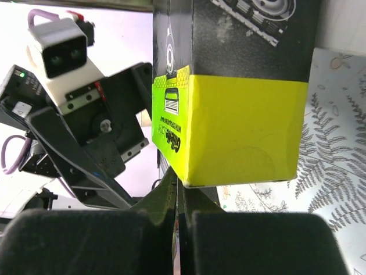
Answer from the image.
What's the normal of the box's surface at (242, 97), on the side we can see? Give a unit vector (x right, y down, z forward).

[0.17, 0.20, -0.97]

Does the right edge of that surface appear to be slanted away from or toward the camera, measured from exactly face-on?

away from the camera

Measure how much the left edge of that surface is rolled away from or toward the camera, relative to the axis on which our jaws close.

toward the camera by 9°

